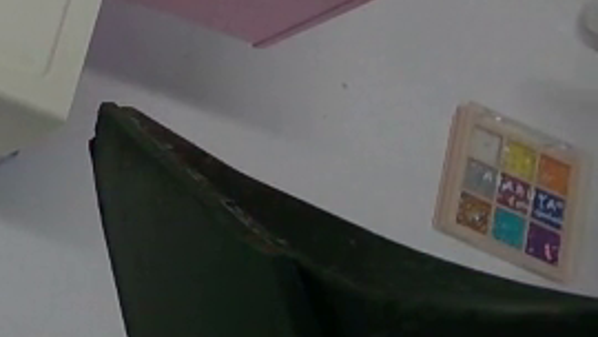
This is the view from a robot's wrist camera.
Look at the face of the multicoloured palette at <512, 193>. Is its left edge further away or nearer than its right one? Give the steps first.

Normal (right, down, forward): [0.51, -0.16, -0.84]
Result: Nearer

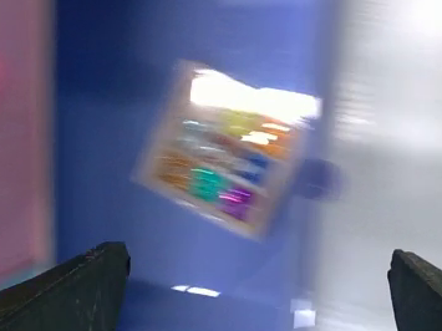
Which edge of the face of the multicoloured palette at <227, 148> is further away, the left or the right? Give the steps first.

Normal (right, down, forward): [-0.30, 0.12, -0.95]
Result: Left

